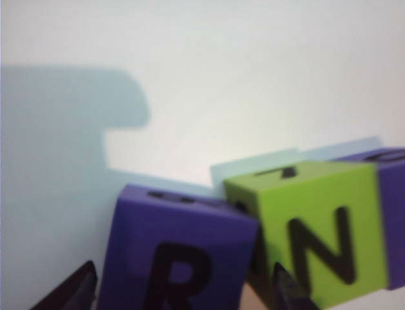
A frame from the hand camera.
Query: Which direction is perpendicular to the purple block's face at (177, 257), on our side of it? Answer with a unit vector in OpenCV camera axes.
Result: [0.15, 0.06, -0.99]
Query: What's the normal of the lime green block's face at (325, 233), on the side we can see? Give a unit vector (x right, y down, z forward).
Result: [0.17, 0.05, -0.98]
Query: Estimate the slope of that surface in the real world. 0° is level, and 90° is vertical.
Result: 1°
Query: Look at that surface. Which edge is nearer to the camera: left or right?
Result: left
